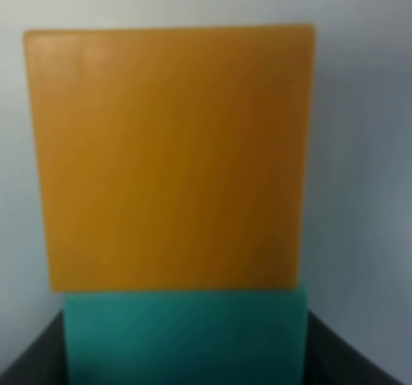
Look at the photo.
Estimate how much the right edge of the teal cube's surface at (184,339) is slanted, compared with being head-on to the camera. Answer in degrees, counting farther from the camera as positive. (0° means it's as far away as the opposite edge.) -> 1
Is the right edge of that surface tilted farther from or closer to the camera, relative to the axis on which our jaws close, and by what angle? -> 3° closer
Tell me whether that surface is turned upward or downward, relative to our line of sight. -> Down
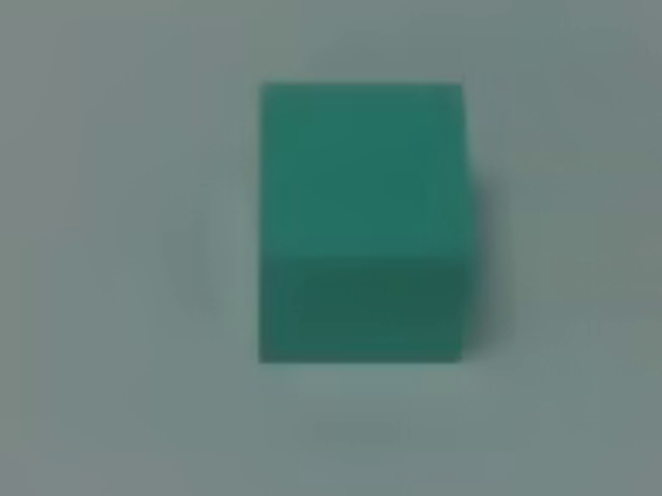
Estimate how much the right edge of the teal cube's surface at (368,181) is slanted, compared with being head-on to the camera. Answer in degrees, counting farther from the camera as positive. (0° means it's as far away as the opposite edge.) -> 4
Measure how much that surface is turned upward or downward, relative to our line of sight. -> 35° up
